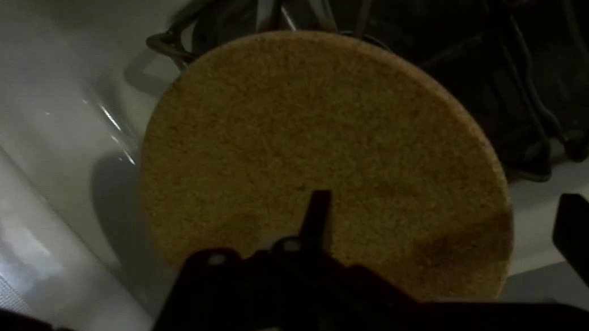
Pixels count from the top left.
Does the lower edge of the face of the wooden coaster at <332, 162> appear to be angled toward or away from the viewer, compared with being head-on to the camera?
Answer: away
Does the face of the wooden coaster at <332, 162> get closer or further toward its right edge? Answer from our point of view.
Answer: closer
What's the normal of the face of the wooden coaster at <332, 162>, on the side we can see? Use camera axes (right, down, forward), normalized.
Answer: (-0.39, 0.43, -0.82)
